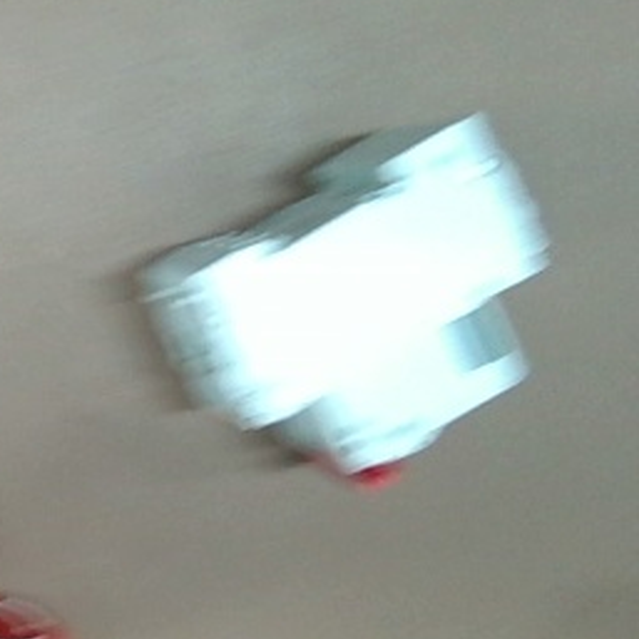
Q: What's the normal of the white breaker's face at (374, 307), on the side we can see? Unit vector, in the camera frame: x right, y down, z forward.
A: (0.48, 0.13, -0.87)
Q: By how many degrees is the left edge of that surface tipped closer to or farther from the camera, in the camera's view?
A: closer to the camera by 32 degrees
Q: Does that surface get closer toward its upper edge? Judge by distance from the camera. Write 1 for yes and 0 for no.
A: 1
